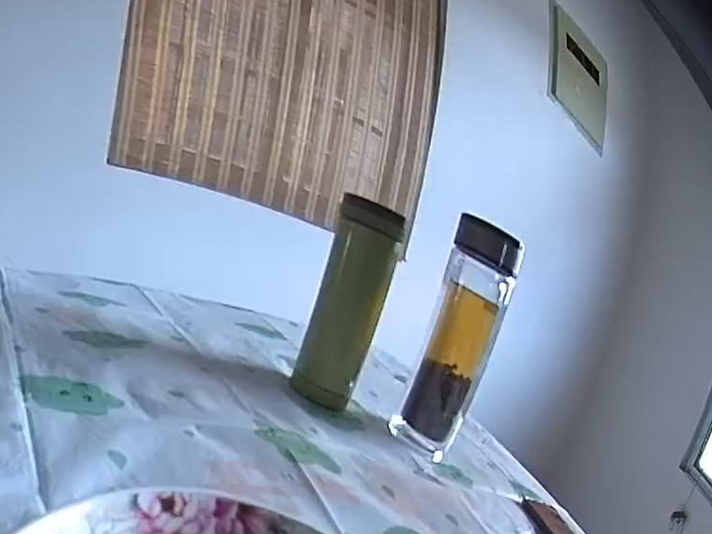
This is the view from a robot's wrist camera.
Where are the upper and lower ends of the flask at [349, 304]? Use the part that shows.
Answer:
[376, 203] and [314, 404]
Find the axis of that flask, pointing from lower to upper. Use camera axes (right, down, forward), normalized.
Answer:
x=0.34, y=-0.94, z=-0.02
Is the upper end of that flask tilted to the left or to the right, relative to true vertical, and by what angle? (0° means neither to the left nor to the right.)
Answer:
0°.
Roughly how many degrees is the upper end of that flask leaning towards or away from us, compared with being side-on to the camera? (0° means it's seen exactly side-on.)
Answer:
5° towards us.
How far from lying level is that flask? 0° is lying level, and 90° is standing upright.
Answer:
89°.
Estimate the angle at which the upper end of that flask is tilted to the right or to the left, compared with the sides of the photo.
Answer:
17° to the right.
